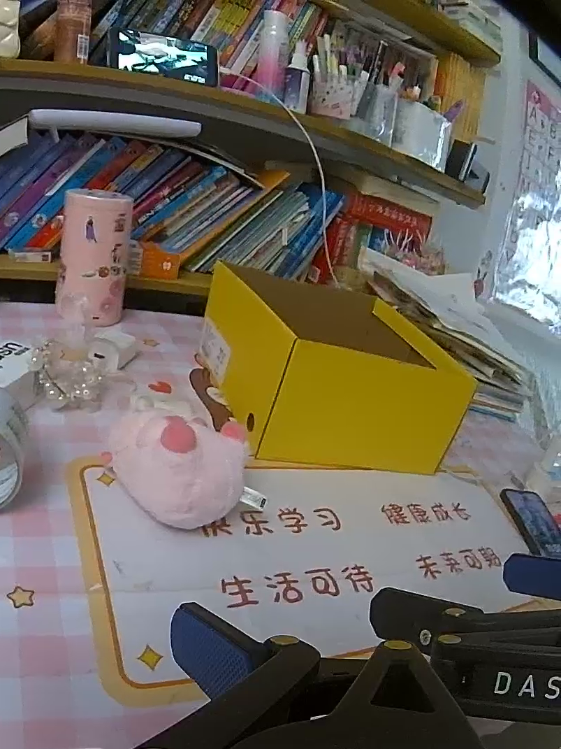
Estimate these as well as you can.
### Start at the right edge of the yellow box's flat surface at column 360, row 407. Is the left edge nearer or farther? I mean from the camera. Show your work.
Normal (right, down, forward): [0.38, 0.48, -0.79]
Result: nearer

